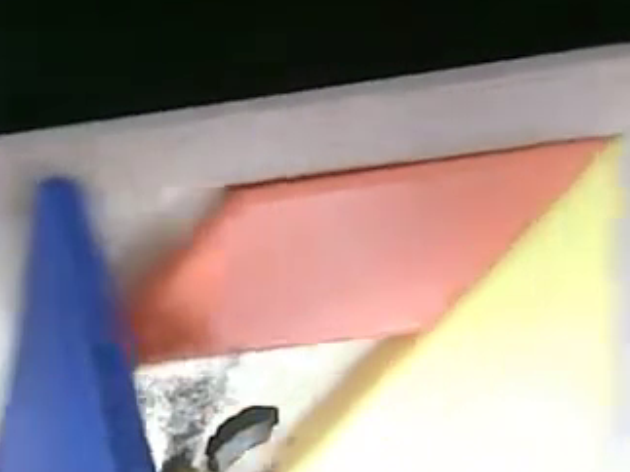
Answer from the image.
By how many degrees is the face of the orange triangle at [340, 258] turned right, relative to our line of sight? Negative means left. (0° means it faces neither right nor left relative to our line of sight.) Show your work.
Normal (right, down, forward): x=0.27, y=0.33, z=-0.90
Result: 18
